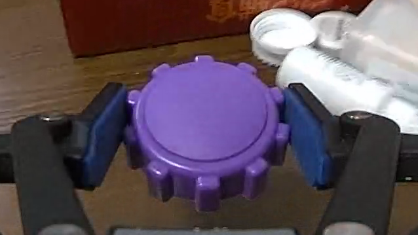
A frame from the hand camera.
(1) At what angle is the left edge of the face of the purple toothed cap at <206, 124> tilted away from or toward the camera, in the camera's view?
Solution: 4° away
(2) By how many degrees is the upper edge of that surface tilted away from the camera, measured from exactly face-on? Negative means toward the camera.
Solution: 37
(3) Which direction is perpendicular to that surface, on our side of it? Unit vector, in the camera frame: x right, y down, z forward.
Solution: (-0.06, -0.61, -0.79)
